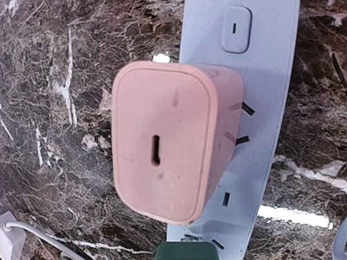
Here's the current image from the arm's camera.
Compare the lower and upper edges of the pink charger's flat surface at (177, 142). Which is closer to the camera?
Upper.
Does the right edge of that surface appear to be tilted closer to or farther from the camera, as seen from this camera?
Closer.
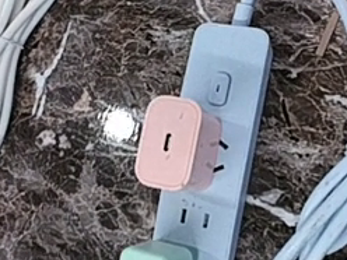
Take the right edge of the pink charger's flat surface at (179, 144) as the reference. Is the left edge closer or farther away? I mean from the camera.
Farther away.
